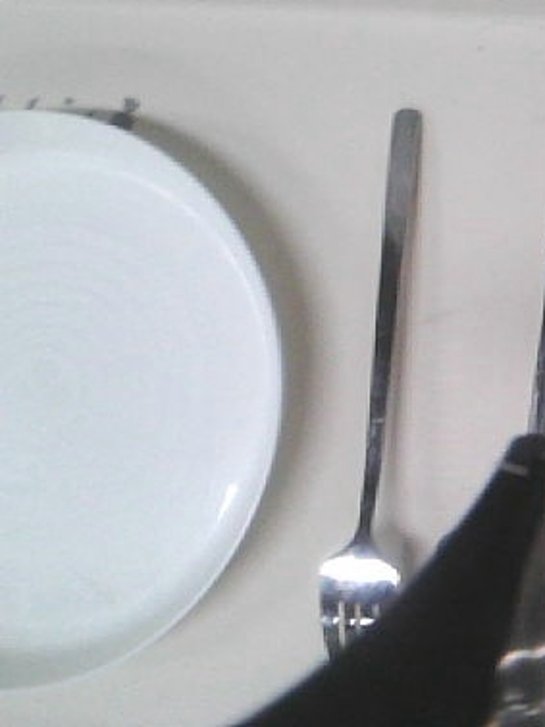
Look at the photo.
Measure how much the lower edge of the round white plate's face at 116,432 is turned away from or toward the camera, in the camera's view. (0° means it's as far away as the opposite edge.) 4 deg away from the camera
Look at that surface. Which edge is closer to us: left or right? The right edge
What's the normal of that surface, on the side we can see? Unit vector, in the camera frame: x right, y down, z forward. x=-0.44, y=0.01, z=-0.90
